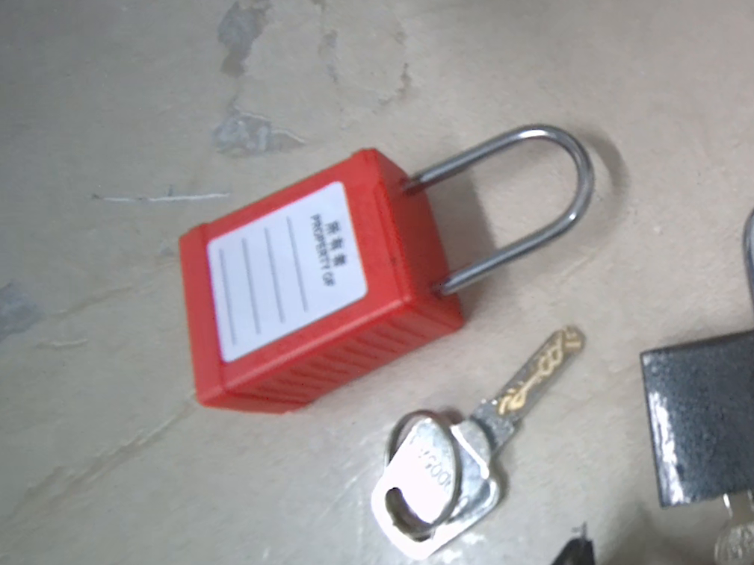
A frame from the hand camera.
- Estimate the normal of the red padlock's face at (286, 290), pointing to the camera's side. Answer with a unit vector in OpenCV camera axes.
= (-0.58, -0.31, -0.75)
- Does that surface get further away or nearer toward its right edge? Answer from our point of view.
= nearer
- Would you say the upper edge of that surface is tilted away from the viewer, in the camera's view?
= yes
